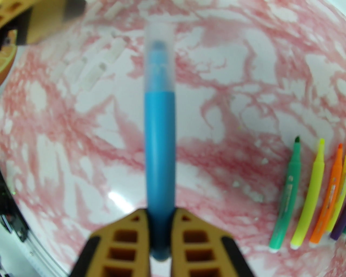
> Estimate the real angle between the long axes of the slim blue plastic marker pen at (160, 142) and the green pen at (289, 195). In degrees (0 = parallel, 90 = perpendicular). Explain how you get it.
Ends: lower (161, 260); upper (160, 22)
Axis, upper to lower (right, down, forward): [0.00, 1.00, 0.09]
Other ends: upper (296, 136); lower (272, 252)
Other axis, lower to upper: [0.14, -0.98, 0.10]
Result: 14°
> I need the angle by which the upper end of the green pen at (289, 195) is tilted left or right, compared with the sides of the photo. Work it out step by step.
Ends: upper (296, 136); lower (272, 252)
Result: 12° right
